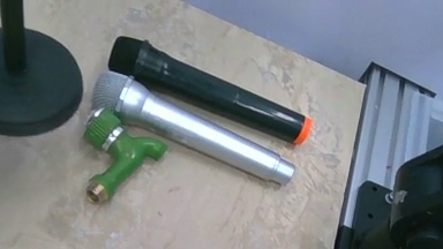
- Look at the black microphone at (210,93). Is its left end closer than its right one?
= Yes.
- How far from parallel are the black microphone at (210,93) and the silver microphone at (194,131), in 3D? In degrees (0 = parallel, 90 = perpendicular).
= 3 degrees.
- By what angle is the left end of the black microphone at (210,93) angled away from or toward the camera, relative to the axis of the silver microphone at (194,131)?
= Toward by 3 degrees.
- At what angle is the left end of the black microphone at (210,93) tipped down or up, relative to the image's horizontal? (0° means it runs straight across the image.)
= Up by 24 degrees.
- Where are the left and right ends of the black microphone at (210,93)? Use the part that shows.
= (112,49) and (307,136)
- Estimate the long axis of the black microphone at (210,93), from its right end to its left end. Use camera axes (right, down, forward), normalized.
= (-0.90, -0.39, -0.20)
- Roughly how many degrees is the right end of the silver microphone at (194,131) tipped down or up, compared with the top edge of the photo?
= Down by 25 degrees.
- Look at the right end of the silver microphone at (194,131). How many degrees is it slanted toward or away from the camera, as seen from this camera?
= Away by 6 degrees.
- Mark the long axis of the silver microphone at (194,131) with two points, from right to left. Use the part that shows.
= (291,177) and (95,85)
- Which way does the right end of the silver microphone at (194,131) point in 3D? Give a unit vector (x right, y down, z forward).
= (0.90, 0.42, 0.15)
